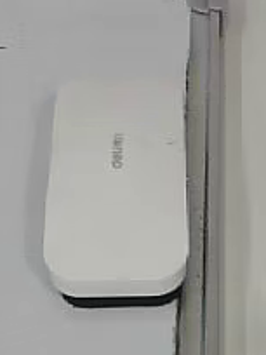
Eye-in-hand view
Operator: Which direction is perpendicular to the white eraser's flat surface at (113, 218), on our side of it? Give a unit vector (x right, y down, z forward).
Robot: [-0.14, -0.76, -0.64]
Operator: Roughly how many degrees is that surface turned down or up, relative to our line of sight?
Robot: 47 degrees up.
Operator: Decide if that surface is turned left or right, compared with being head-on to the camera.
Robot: Left.
